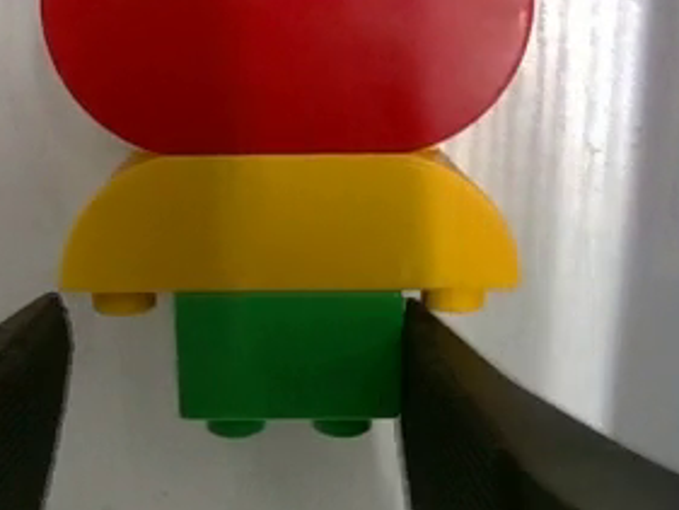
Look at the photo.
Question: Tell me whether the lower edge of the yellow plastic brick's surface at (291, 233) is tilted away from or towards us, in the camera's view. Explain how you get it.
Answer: Normal (right, down, forward): [0.03, 0.25, -0.97]
Result: Away from us

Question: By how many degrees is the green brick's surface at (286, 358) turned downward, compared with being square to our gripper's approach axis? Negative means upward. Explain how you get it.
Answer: Normal (right, down, forward): [0.05, 0.28, -0.96]
Fingers: [-0.04, -0.80, 0.60]
Result: -37

